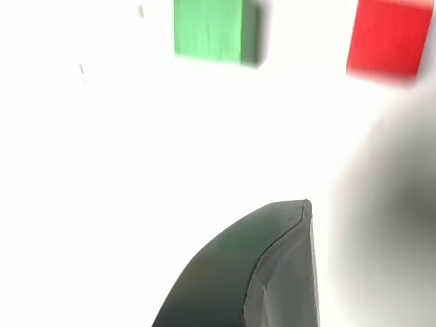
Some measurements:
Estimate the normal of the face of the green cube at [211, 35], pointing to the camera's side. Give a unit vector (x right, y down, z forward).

(-0.26, 0.12, -0.96)

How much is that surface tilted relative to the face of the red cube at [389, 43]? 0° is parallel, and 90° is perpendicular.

2 degrees

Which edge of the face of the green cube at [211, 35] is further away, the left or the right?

the left edge

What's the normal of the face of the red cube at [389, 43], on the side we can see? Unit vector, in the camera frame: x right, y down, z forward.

(-0.27, 0.16, -0.95)

